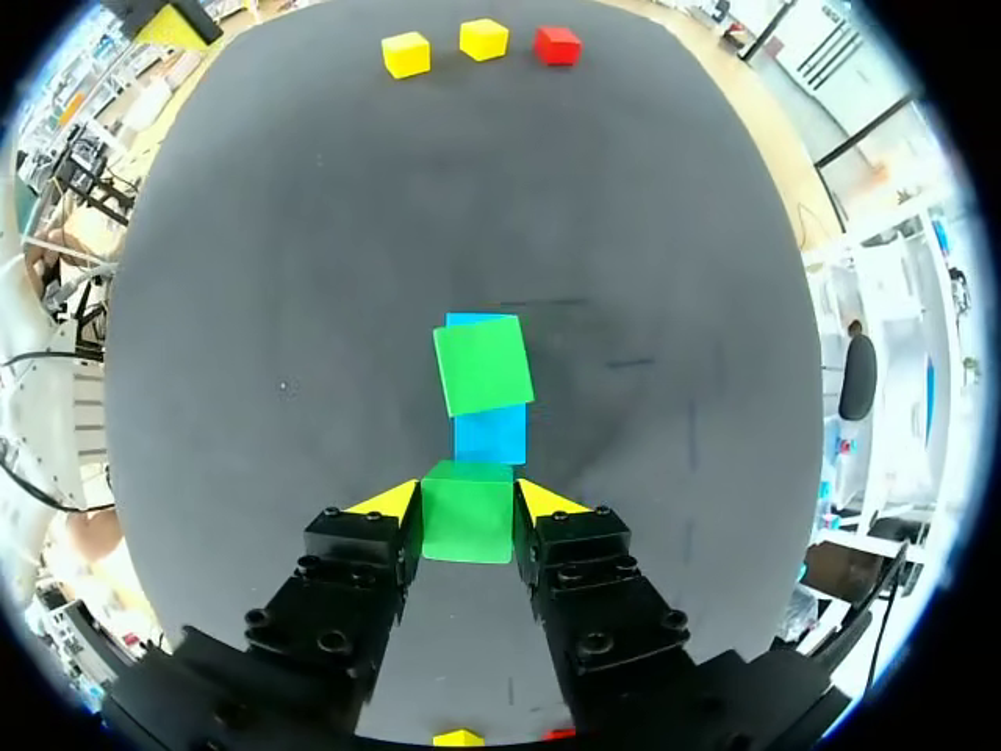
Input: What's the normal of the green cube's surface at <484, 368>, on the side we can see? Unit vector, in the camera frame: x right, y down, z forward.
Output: x=0.13, y=-0.07, z=-0.99
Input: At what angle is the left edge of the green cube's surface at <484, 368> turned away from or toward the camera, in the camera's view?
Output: 4° toward the camera
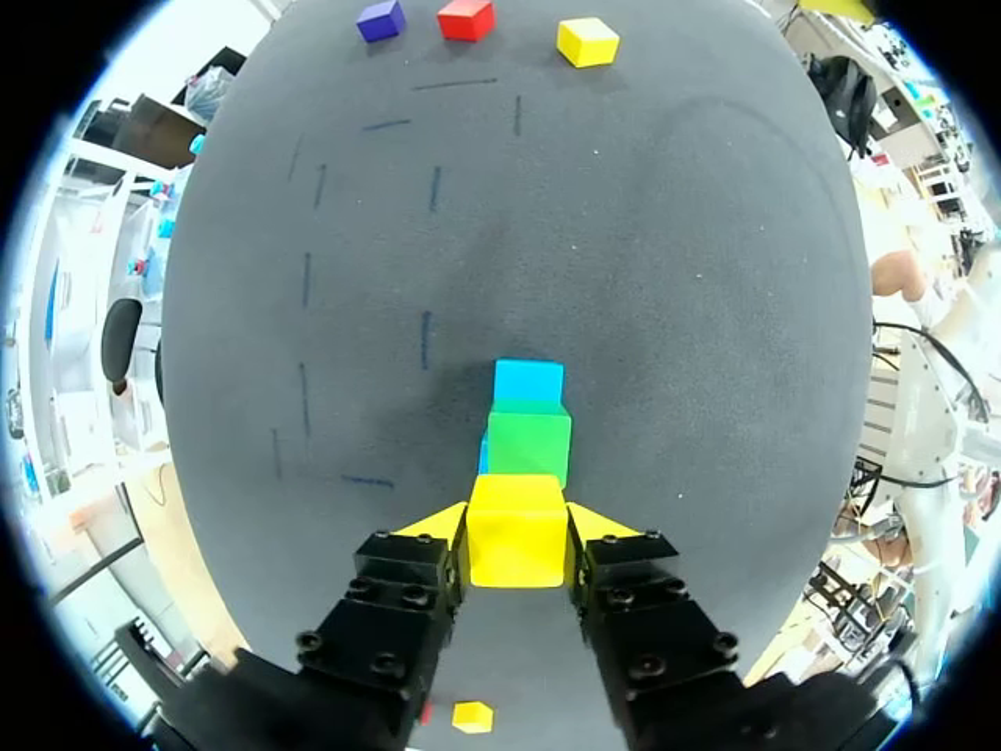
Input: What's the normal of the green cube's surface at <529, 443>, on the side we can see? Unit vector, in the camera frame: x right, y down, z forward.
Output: x=-0.05, y=0.08, z=-1.00
